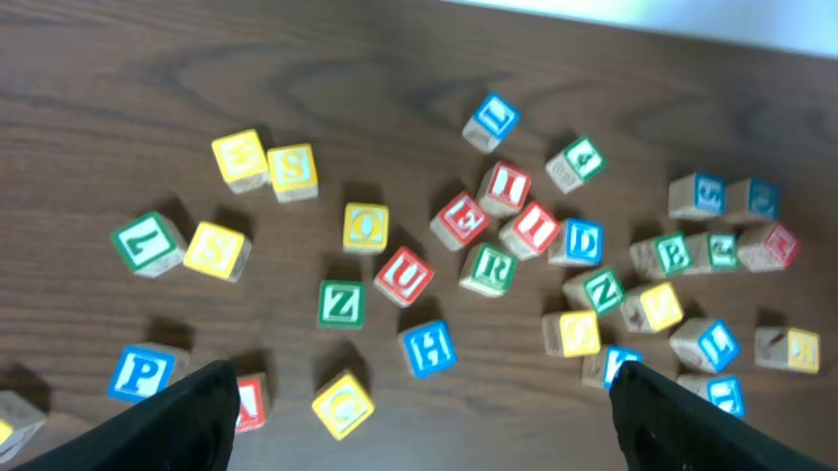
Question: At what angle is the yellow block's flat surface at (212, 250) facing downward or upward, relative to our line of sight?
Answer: Upward by 7°.

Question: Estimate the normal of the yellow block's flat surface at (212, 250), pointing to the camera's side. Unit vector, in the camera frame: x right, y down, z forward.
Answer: x=0.20, y=-0.16, z=-0.97

